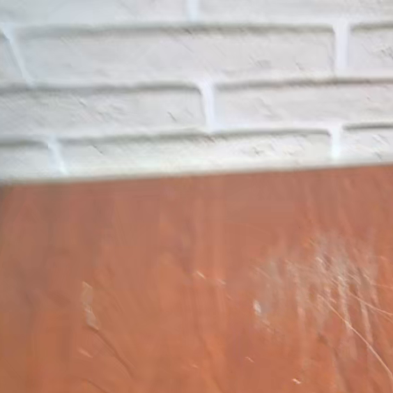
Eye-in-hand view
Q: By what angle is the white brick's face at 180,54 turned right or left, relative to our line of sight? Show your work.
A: Normal (right, down, forward): [-0.07, 0.45, -0.89]
Result: Left by 5 degrees
